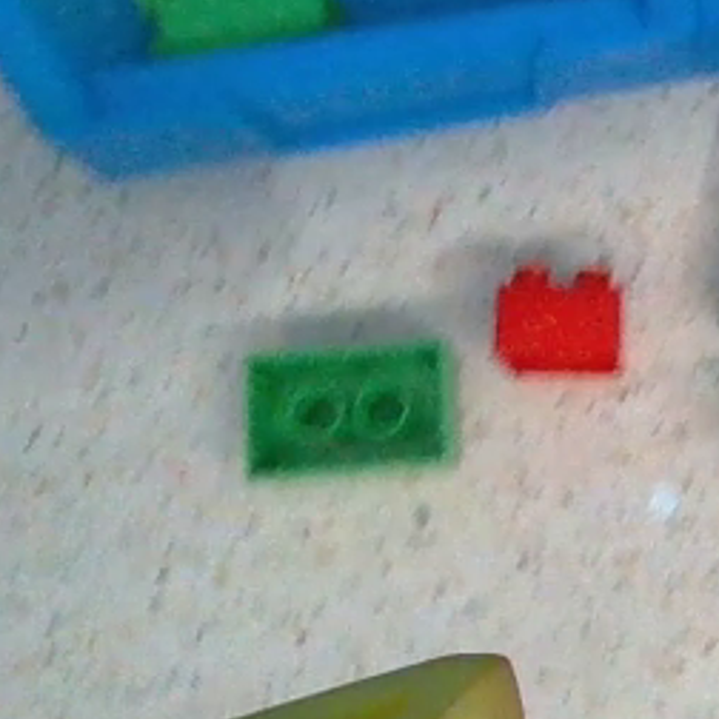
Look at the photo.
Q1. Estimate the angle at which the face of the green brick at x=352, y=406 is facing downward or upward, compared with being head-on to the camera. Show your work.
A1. Normal (right, down, forward): x=-0.23, y=-0.05, z=-0.97
Result: up by 1 degree

